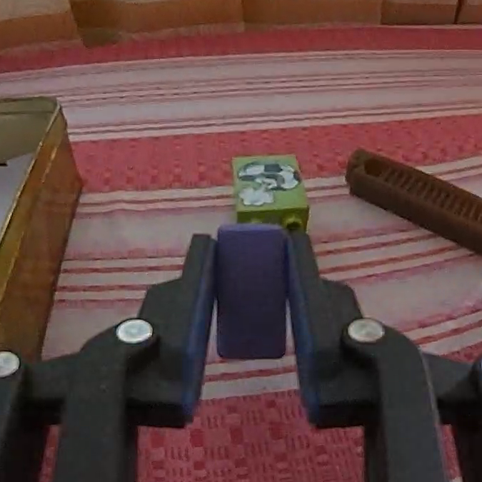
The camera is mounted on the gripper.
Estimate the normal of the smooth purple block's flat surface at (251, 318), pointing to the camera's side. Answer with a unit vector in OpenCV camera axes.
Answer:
[0.00, 0.18, -0.98]
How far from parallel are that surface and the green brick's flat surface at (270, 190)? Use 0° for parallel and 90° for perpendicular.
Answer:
52 deg.
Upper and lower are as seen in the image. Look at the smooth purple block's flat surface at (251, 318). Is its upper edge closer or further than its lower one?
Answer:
Closer.
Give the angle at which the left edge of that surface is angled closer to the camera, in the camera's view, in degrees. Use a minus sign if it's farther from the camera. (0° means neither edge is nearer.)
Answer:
2
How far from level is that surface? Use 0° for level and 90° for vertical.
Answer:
52 deg.
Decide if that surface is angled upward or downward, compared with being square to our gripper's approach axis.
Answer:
Upward.
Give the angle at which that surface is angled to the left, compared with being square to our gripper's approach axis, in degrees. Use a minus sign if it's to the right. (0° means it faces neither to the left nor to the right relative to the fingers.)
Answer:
-1
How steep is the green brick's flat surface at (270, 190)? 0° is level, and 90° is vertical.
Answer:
1 deg.
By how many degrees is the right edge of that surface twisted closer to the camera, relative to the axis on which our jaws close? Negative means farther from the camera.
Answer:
0
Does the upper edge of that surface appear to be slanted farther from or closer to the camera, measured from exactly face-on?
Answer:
Farther from the camera.
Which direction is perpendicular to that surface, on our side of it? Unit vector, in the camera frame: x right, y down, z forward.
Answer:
[0.00, -0.67, -0.75]
